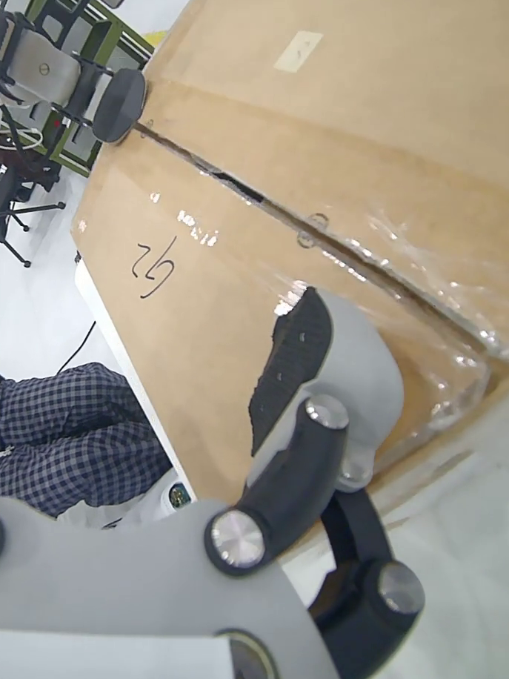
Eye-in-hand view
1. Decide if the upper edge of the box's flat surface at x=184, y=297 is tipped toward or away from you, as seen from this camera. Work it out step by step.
Normal (right, down, forward): [-0.61, -0.15, -0.78]
Result: Away from me
